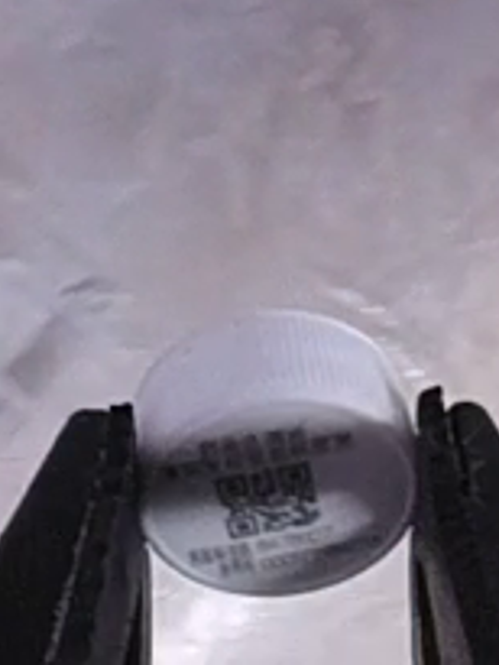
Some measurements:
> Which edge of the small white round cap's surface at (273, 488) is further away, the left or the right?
Right
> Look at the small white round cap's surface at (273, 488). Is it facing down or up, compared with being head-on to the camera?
Down
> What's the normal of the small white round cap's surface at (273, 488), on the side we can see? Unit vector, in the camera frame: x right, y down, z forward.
[0.10, 0.45, -0.89]
